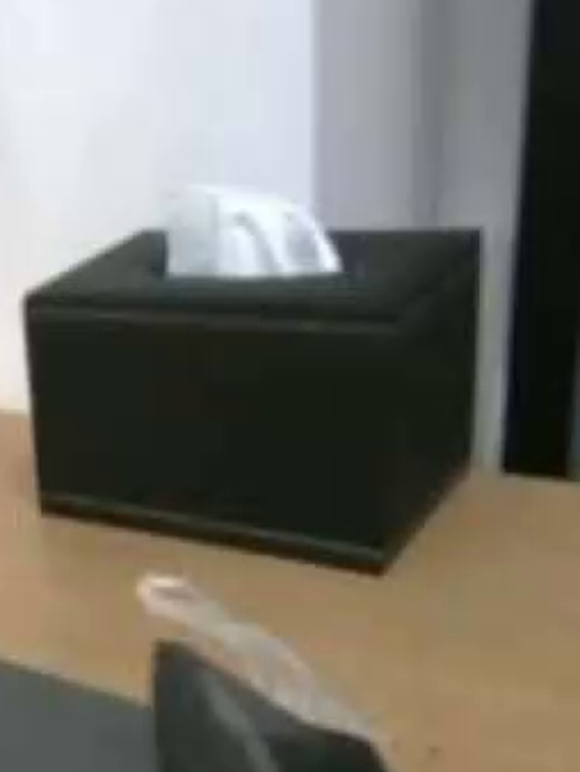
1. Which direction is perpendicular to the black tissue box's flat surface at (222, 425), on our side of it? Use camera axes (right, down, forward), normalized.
x=-0.41, y=0.26, z=-0.88
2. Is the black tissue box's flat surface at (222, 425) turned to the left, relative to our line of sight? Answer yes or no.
Yes.
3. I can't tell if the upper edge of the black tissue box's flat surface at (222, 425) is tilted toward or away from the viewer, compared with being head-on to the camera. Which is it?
Toward.
